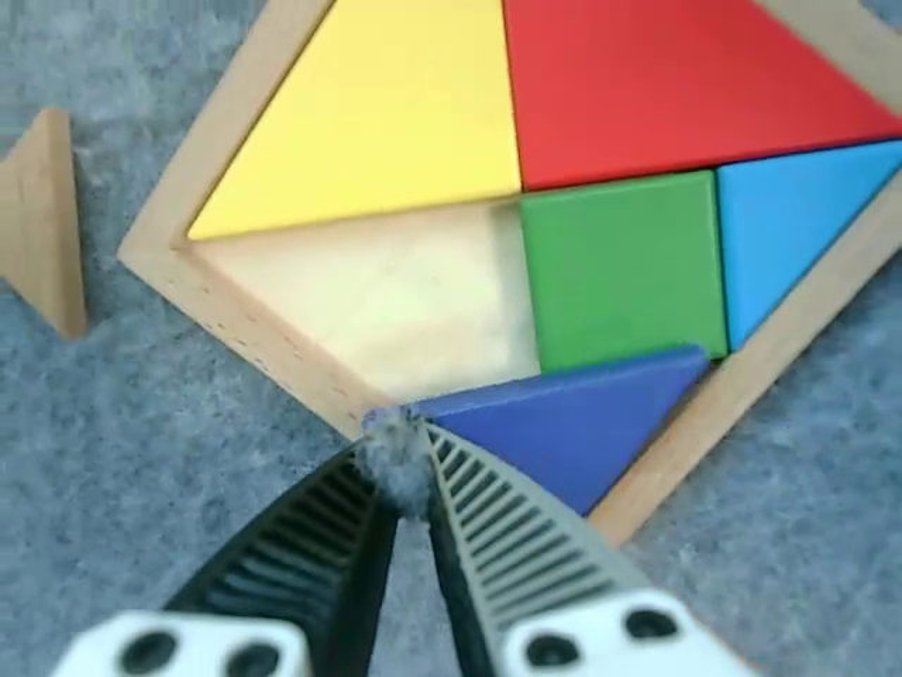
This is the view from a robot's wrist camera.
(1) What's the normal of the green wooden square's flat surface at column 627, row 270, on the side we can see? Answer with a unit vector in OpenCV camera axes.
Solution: (-0.14, 0.17, -0.98)
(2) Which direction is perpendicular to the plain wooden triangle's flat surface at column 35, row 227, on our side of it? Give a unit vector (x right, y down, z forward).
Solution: (-0.10, 0.14, -0.99)
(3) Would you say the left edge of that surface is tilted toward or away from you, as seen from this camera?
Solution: away
